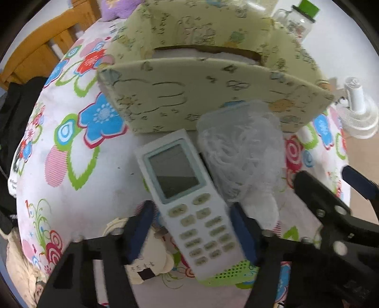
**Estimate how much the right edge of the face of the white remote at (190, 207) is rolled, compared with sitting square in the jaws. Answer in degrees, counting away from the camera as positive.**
4

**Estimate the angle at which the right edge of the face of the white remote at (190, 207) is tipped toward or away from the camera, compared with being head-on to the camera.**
Away by 4°.

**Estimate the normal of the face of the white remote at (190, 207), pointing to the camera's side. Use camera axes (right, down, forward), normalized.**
x=0.07, y=-0.26, z=-0.96

